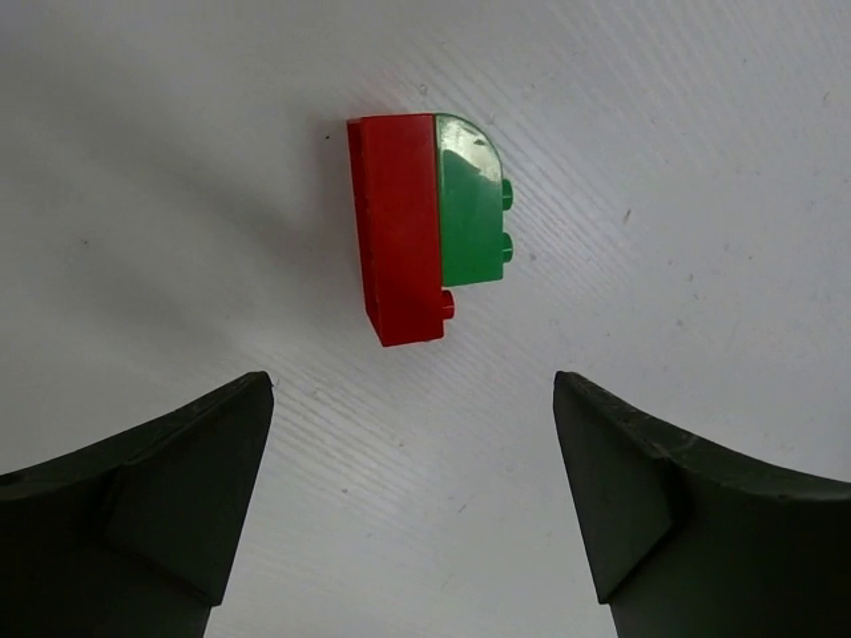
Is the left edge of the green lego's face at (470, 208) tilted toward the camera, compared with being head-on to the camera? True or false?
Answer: true
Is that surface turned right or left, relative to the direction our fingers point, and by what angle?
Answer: 19° right
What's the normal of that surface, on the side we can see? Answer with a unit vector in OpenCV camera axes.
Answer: x=0.28, y=0.31, z=-0.91
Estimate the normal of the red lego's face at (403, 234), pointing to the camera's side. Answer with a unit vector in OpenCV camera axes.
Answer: x=0.25, y=0.32, z=-0.92
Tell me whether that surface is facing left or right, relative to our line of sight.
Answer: right
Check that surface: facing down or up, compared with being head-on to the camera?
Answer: down
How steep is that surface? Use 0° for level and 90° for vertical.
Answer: 1°
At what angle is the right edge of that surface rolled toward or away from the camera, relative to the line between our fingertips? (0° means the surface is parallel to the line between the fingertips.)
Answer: 15° away
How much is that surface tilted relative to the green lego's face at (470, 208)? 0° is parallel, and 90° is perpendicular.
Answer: 2°
